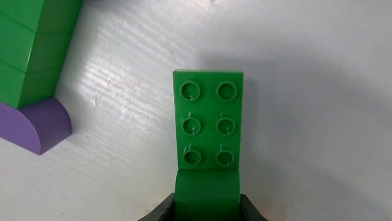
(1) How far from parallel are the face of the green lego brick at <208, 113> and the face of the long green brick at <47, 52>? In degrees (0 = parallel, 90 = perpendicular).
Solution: 87°
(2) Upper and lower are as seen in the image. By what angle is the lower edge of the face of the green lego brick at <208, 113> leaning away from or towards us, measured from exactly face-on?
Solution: 14° away
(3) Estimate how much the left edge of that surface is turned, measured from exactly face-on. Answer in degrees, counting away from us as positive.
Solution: 1
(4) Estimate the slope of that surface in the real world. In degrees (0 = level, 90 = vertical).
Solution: 3°
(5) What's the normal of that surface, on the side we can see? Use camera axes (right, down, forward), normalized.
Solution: x=-0.05, y=0.23, z=-0.97
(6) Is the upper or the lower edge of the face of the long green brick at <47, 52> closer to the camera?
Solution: Upper
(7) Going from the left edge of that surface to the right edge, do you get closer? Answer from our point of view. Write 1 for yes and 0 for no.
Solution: 0
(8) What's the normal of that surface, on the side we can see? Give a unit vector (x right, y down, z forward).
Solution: x=0.88, y=0.48, z=0.01
